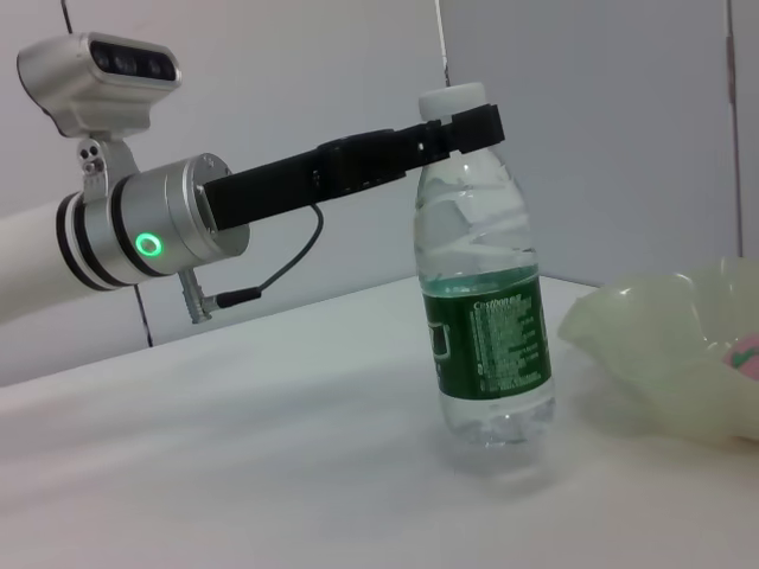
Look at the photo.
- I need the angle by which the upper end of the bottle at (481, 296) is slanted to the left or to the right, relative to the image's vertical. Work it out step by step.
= Ends: upper (452, 152); lower (511, 443)
Result: 11° left
